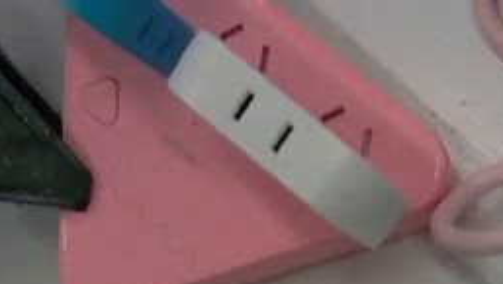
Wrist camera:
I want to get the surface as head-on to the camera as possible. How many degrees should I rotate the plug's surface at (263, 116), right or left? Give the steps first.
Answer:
Normal (right, down, forward): (-0.29, -0.09, -0.95)
Result: Turn it right by 16 degrees.
